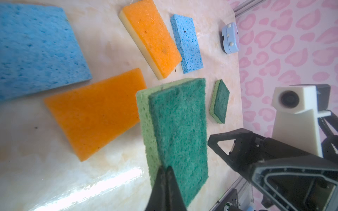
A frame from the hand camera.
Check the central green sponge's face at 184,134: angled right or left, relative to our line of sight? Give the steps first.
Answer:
Normal (right, down, forward): [0.74, 0.09, -0.67]
Result: right
